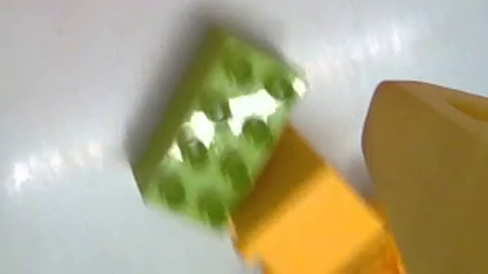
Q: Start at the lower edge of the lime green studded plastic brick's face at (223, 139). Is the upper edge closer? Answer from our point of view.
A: Yes.
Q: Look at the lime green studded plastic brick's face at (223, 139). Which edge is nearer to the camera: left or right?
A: Left.
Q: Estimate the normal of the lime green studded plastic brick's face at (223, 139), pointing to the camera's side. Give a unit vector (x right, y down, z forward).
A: (0.30, 0.42, -0.85)
